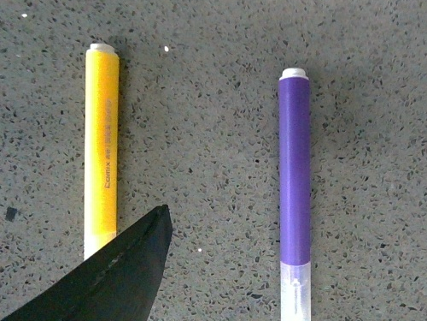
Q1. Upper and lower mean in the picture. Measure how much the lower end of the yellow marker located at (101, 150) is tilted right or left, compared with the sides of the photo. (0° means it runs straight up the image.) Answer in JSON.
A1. {"direction": "none", "degrees": 0}

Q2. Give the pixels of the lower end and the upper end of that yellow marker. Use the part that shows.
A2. (101, 257) and (101, 43)

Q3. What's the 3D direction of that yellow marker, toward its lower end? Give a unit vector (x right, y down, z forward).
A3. x=0.01, y=1.00, z=0.01

